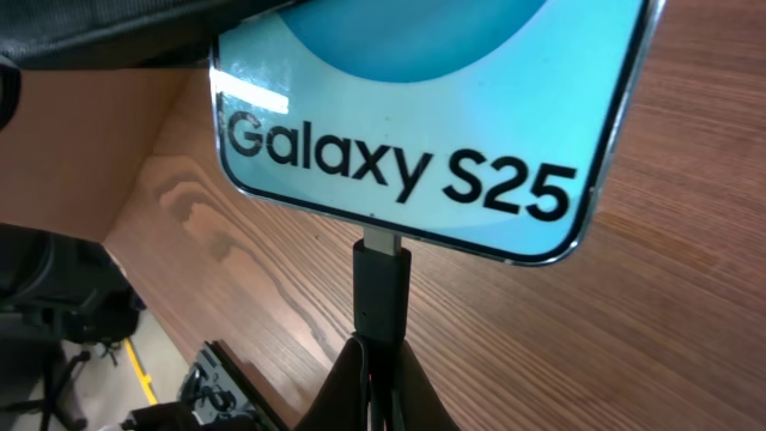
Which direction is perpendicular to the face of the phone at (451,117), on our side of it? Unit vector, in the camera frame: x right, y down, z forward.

(-0.39, 0.28, -0.88)

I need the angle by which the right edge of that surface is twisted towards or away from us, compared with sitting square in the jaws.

23° towards.

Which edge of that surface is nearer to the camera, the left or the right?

Right.

